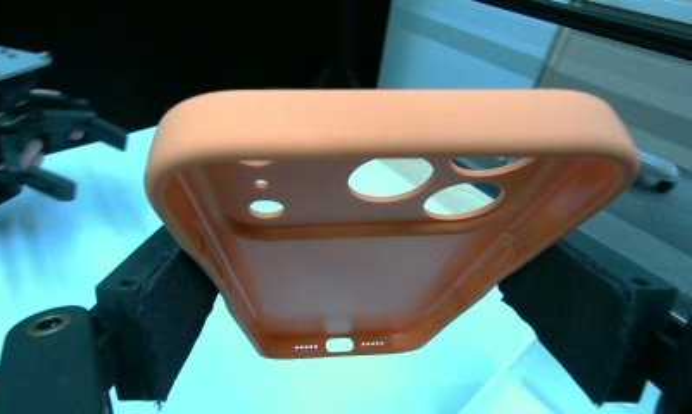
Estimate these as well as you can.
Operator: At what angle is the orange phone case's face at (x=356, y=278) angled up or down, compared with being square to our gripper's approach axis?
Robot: 39 deg down.
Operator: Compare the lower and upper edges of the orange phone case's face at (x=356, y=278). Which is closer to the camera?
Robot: The upper edge.
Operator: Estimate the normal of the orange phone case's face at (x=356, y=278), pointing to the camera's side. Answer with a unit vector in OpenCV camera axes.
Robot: x=0.05, y=0.84, z=-0.54
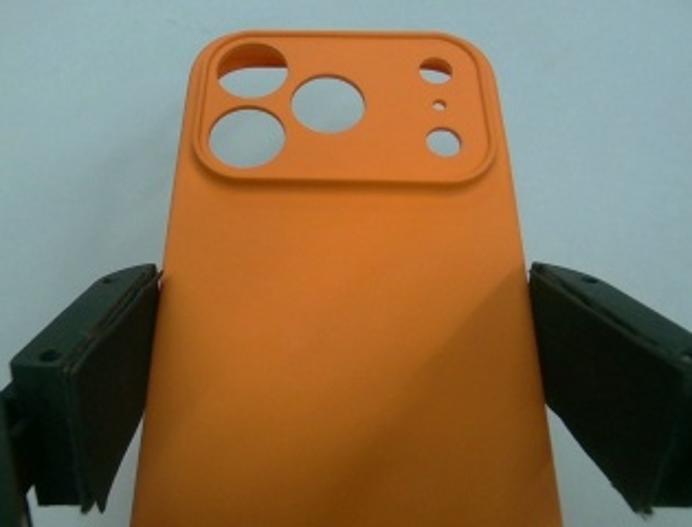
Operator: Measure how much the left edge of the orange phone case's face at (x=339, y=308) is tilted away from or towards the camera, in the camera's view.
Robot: 5 deg towards the camera.
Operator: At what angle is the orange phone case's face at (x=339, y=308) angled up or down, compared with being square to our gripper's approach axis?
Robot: 39 deg up.
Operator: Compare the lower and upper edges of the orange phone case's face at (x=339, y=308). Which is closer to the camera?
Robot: The lower edge.
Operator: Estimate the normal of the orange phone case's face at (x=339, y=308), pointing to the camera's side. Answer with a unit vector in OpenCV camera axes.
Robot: x=0.09, y=-0.36, z=-0.93
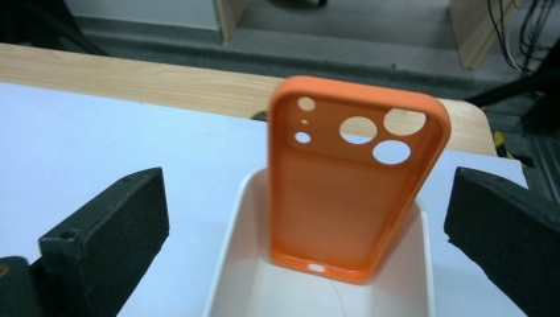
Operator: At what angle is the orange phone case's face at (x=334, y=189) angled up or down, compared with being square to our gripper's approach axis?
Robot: 25 deg down.
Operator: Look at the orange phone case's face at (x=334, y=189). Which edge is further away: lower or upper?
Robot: The lower edge.
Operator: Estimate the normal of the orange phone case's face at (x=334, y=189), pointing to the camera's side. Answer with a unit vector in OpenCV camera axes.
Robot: x=-0.24, y=0.66, z=-0.71
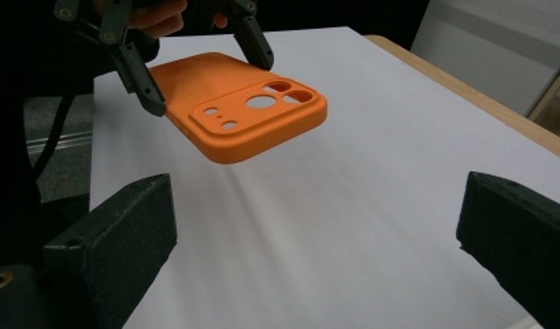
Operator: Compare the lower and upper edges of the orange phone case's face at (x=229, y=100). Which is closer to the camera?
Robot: The lower edge.
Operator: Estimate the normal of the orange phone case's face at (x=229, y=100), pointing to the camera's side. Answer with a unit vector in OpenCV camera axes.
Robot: x=-0.09, y=-0.79, z=-0.61
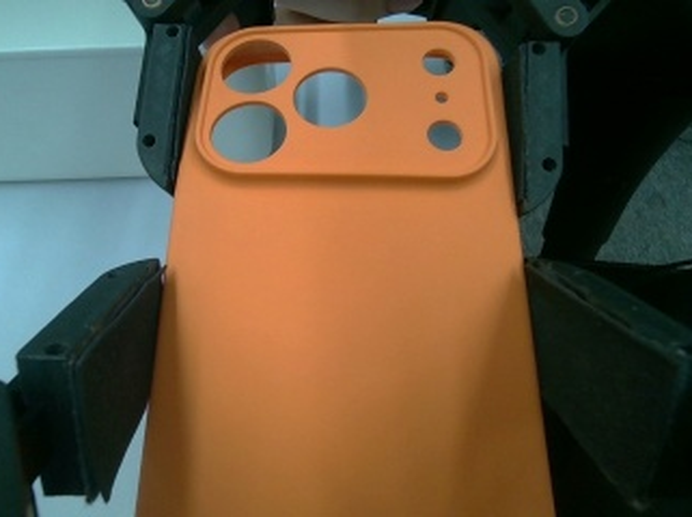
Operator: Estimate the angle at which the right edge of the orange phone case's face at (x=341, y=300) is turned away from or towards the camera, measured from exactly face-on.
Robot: 2 deg away from the camera.
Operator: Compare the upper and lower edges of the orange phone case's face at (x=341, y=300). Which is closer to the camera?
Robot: The lower edge.
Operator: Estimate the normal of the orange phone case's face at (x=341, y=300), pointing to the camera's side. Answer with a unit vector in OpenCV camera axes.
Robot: x=0.04, y=-0.27, z=-0.96
